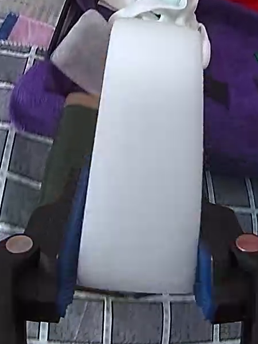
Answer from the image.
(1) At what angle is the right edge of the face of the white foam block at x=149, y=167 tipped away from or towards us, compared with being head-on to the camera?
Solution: Away from us by 5°.
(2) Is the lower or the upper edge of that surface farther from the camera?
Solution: The upper edge.
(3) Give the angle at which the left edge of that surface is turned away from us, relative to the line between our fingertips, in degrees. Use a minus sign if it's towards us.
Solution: -1
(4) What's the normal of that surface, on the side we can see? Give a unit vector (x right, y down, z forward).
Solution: (0.03, -0.14, -0.99)
